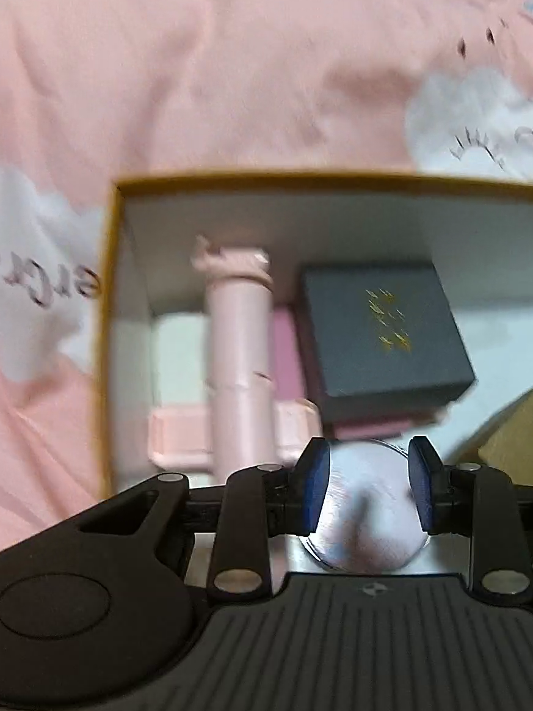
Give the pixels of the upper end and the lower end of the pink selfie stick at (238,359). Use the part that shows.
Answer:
(239,237) and (245,481)
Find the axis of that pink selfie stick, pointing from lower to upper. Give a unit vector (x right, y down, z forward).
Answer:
[-0.04, -0.95, 0.31]
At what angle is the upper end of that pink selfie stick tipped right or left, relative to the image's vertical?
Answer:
left by 1 degree
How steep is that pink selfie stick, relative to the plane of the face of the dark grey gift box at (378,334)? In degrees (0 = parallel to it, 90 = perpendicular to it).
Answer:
10 degrees
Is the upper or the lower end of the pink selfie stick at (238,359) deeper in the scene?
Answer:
the upper end
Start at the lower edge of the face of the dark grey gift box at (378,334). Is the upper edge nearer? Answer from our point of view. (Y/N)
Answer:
N
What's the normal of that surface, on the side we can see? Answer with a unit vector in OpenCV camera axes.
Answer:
[0.06, -0.47, -0.88]
